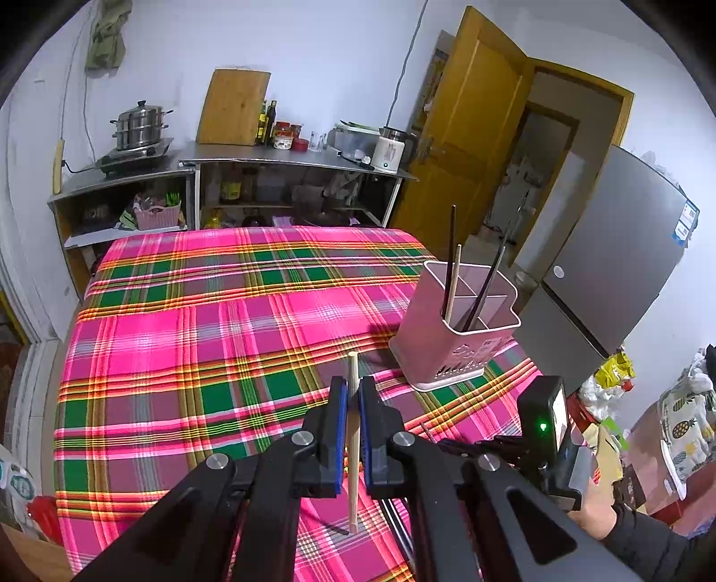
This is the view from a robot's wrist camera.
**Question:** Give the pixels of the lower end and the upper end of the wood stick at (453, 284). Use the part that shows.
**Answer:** (446, 325) and (459, 244)

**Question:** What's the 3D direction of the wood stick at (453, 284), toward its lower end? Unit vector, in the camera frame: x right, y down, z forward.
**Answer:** [0.04, 0.84, 0.53]

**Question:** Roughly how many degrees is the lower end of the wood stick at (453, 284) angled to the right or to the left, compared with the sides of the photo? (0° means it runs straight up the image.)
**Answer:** left by 9 deg

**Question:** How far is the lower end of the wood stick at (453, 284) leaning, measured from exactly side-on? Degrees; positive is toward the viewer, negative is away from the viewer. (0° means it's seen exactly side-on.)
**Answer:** -30

